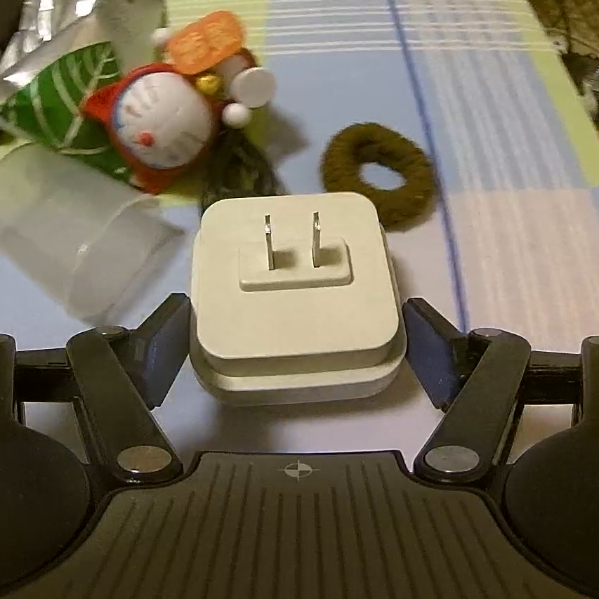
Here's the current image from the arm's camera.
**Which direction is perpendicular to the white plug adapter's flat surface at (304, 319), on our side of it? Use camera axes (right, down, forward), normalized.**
x=-0.03, y=-0.47, z=-0.88

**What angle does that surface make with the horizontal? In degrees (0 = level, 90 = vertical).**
4°

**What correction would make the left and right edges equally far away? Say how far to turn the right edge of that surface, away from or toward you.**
turn it 1° away from me

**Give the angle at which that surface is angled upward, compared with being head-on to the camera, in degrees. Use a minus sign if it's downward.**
26

